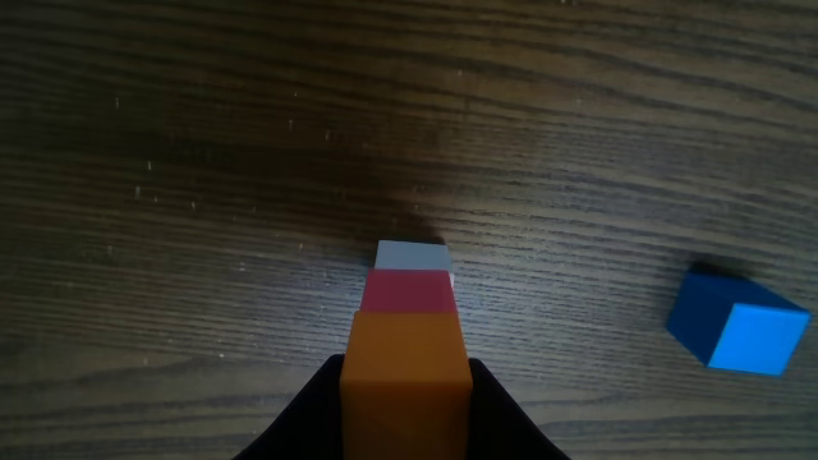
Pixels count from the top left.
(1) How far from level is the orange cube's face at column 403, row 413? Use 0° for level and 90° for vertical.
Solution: 6°
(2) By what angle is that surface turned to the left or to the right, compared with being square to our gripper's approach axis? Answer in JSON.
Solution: {"direction": "right", "degrees": 4}
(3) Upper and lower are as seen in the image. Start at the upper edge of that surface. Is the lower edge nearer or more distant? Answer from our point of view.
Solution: more distant
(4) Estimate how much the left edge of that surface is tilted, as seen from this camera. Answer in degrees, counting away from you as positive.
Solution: 0
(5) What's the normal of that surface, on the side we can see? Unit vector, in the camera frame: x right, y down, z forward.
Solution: x=0.02, y=0.20, z=-0.98
